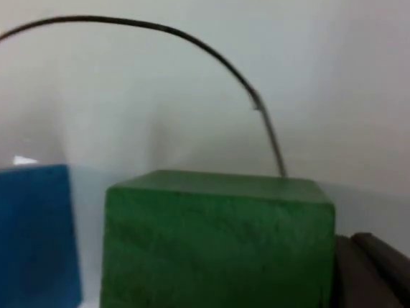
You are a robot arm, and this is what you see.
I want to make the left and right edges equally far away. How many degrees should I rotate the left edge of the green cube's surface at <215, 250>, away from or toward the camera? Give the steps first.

Normal (right, down, forward): x=-0.09, y=0.00, z=-1.00
Result: Turn it 4 deg toward the camera.

